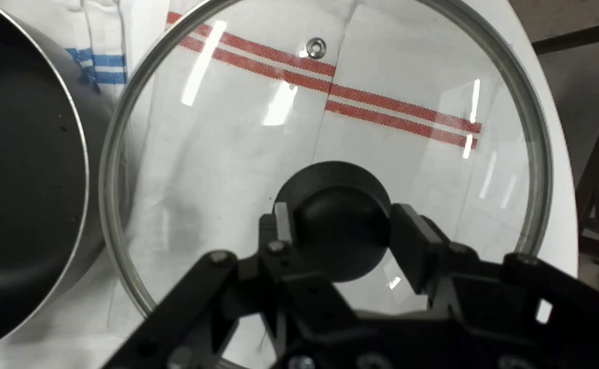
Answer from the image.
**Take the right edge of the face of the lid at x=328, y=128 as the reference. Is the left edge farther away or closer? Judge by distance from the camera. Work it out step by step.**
Normal (right, down, forward): [0.12, 0.09, -0.99]
Result: closer

